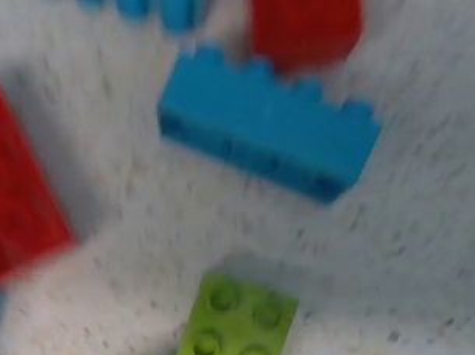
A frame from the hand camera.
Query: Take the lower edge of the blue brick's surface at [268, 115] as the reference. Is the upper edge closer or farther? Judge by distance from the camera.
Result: farther
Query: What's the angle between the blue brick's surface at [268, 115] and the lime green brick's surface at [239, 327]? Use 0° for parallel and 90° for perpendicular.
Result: 4 degrees
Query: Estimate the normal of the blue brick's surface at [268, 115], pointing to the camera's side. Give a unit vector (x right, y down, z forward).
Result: [0.06, -0.17, -0.98]
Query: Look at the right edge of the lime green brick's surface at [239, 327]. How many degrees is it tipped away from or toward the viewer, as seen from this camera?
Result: 2 degrees away from the viewer
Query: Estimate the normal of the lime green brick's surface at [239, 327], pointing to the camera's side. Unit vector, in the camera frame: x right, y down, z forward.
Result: [0.02, -0.23, -0.97]
